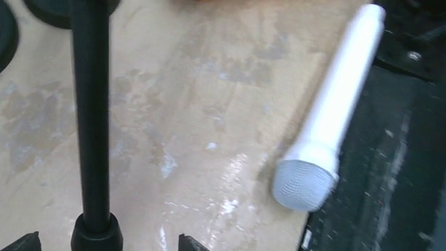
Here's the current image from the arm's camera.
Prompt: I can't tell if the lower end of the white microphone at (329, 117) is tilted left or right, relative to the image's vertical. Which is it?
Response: Left

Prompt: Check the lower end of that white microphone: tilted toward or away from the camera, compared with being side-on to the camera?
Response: Toward

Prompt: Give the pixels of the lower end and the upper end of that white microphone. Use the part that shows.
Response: (292, 209) and (374, 4)

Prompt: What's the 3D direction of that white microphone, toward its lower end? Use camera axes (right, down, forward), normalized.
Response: (-0.37, 0.73, -0.57)

